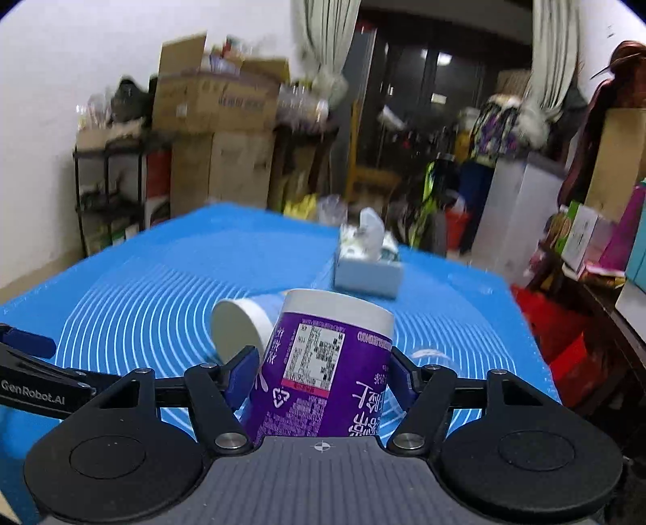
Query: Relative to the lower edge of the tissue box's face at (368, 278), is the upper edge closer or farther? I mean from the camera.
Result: closer
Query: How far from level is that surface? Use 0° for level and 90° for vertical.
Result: 89 deg
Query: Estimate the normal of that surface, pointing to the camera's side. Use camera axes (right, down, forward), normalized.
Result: [-0.08, 0.38, -0.92]
